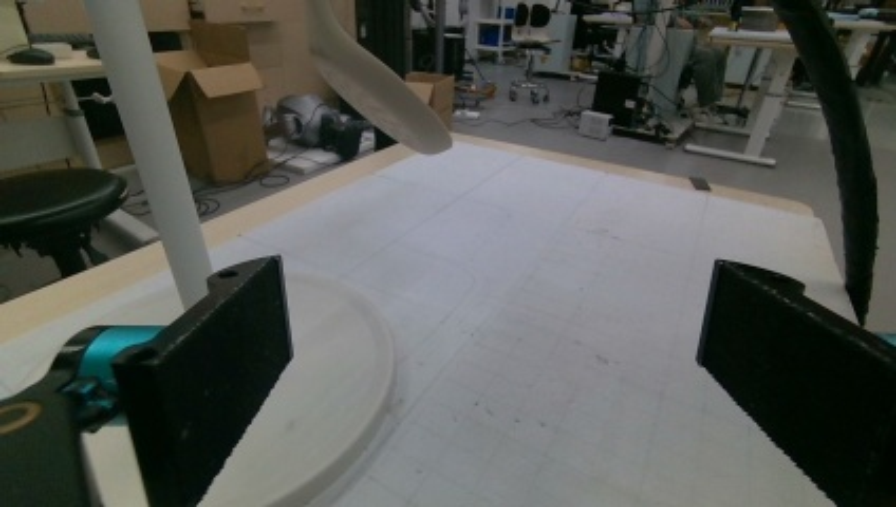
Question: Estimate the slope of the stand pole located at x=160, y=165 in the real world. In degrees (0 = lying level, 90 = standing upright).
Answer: 88 degrees.

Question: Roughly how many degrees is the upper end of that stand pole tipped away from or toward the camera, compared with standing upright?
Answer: Toward by 1 degree.

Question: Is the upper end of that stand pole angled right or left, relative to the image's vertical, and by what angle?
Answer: Left by 17 degrees.

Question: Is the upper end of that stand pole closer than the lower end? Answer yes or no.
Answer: Yes.

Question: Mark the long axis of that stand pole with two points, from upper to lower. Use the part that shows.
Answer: x=111, y=0 and x=201, y=303

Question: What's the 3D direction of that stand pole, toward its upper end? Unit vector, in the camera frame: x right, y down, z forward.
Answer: [0.04, -0.85, -0.52]

